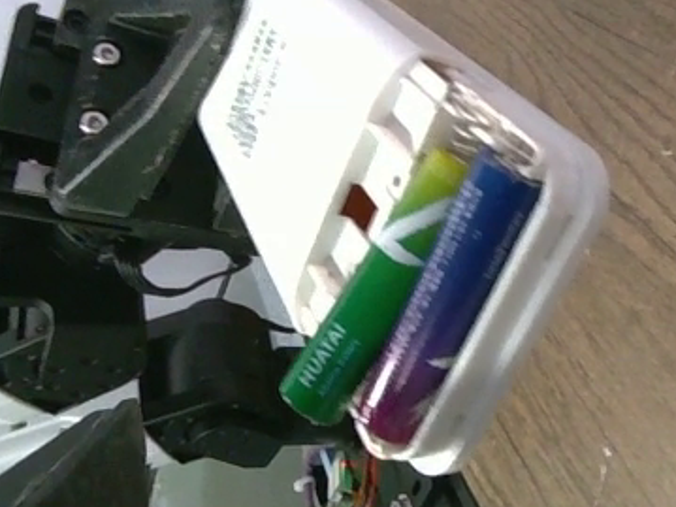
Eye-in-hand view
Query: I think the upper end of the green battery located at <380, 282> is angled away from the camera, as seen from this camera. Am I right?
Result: Nope.
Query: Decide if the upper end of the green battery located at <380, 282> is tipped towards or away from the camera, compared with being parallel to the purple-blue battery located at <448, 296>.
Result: Away from the camera.
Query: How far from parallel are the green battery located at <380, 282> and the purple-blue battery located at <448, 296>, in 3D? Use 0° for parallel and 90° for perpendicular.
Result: 11°.
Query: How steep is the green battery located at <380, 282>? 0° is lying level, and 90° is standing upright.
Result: 13°.
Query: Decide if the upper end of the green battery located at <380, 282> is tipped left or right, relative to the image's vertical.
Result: Right.
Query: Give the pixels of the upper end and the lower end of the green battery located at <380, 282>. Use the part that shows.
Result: <454, 154> and <303, 416>
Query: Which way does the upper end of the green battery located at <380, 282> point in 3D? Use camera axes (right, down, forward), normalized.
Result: x=0.47, y=-0.84, z=-0.25
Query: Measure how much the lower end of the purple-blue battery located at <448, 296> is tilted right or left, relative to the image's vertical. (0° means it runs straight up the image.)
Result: 26° left.
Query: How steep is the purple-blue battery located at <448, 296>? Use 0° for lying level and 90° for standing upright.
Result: 3°.
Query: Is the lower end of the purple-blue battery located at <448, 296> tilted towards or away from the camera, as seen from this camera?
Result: Away from the camera.
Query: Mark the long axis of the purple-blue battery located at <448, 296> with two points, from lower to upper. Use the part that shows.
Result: <377, 437> and <515, 161>
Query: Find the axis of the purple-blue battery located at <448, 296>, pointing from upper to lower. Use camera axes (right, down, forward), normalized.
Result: x=-0.36, y=0.84, z=0.40
